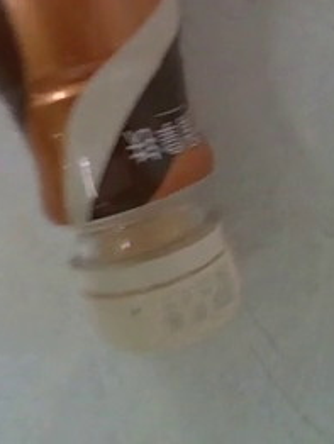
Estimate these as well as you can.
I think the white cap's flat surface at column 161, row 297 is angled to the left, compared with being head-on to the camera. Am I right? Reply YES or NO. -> NO
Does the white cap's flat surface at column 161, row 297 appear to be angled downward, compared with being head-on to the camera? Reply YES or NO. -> YES
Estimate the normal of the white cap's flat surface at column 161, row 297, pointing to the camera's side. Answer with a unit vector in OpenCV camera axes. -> [0.26, 0.29, -0.92]
